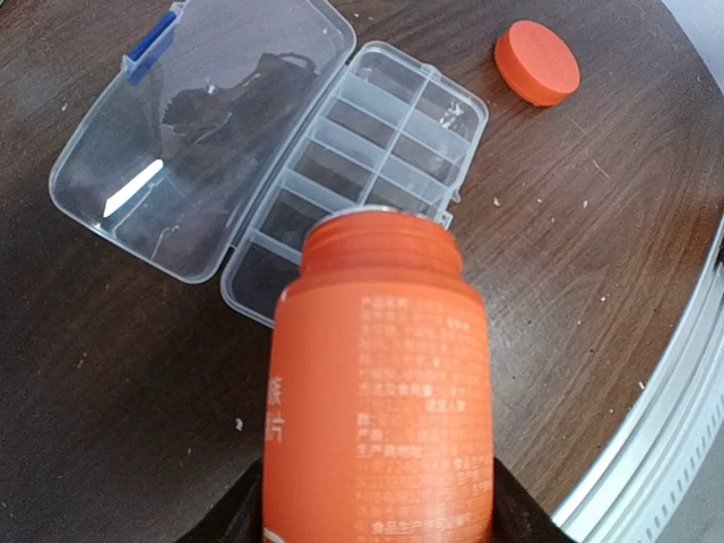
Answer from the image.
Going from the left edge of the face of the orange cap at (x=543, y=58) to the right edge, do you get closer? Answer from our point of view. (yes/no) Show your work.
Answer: Normal (right, down, forward): [0.21, -0.10, -0.97]
Result: no
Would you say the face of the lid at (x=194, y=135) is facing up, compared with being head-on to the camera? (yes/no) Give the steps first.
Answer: Normal (right, down, forward): [0.24, -0.12, -0.96]
Result: yes
